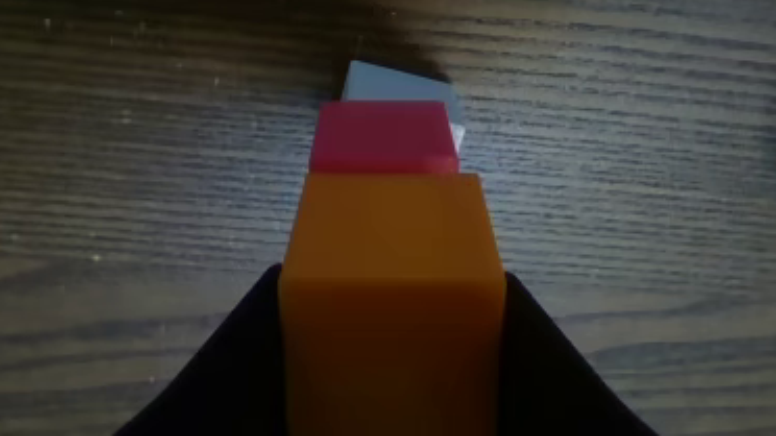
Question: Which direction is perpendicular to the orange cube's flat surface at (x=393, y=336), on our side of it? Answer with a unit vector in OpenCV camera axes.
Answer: x=0.02, y=0.43, z=-0.90

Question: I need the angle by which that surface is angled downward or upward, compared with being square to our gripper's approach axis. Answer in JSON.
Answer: {"direction": "up", "degrees": 14}

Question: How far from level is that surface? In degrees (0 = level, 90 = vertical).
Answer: 4°

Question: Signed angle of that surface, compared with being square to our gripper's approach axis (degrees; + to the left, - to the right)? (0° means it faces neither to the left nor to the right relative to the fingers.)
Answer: -5

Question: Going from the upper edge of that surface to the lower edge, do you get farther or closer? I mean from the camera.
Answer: farther

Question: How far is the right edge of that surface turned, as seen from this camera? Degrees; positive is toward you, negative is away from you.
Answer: -2

